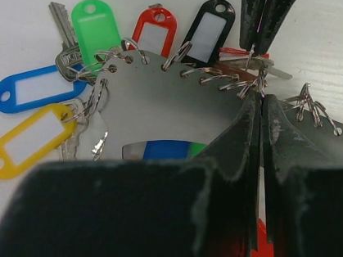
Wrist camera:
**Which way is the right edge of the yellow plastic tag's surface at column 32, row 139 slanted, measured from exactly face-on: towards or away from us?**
towards us

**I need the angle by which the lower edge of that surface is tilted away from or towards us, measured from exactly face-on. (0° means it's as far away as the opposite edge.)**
towards us by 3°

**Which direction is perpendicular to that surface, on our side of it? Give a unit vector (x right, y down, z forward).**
x=-0.24, y=-0.04, z=-0.97

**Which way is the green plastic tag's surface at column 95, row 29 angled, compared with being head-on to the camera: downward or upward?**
upward

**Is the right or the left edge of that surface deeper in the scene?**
the left edge

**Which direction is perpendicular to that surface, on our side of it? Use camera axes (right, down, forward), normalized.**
x=-0.12, y=-0.11, z=-0.99

